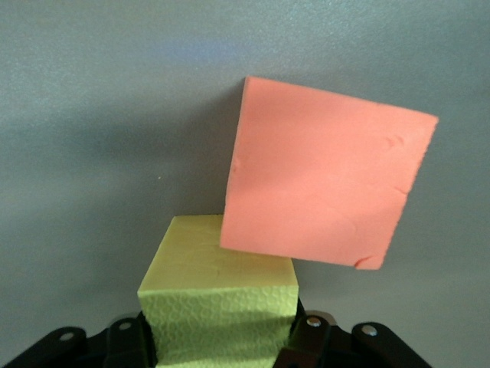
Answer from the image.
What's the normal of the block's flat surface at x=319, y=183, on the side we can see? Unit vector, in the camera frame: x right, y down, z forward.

x=0.02, y=0.35, z=-0.94

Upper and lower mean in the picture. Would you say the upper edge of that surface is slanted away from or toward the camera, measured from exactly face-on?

toward

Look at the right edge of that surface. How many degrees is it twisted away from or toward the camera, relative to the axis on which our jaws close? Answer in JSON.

{"direction": "away", "degrees": 1}

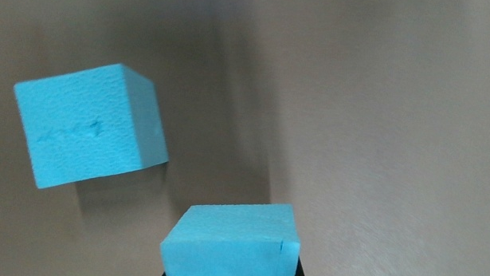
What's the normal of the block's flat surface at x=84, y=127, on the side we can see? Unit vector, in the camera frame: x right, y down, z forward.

x=-0.07, y=-0.03, z=-1.00

